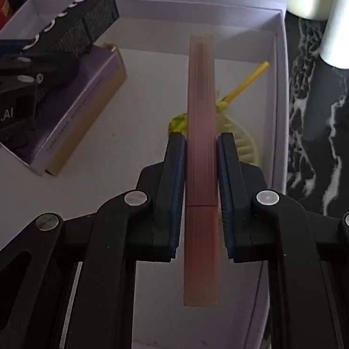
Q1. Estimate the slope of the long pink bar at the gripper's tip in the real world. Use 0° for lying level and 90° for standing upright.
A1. 2°

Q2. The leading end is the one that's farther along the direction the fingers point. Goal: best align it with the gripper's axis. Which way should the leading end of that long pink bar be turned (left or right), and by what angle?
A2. 0°

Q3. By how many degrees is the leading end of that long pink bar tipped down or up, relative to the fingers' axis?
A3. 31° up

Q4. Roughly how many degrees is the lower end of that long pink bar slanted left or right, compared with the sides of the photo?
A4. 0°

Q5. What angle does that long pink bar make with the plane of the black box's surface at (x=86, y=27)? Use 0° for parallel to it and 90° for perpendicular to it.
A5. 26°

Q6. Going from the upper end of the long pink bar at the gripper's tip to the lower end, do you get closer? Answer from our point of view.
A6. Yes

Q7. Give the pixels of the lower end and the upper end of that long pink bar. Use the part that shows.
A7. (x=201, y=306) and (x=201, y=36)

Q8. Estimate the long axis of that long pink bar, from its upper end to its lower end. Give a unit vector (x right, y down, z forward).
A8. [-0.05, 0.92, -0.39]

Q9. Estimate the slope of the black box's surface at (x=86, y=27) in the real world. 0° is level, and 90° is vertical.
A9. 90°

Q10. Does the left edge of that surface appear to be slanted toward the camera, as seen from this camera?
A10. Yes

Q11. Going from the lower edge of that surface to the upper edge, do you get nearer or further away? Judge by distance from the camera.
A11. Nearer

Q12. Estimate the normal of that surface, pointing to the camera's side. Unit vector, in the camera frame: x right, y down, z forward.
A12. [0.87, 0.42, -0.25]

